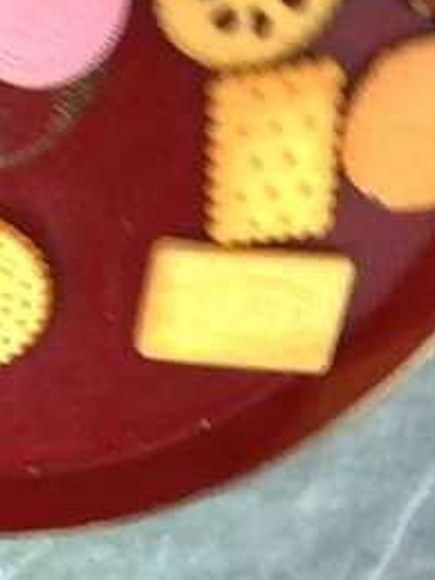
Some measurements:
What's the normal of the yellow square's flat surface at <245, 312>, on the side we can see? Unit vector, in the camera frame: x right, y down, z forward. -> (0.18, 0.31, -0.94)
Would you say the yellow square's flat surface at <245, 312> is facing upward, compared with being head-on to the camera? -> no
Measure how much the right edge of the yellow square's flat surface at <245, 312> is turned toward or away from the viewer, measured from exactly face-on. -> away by 12 degrees
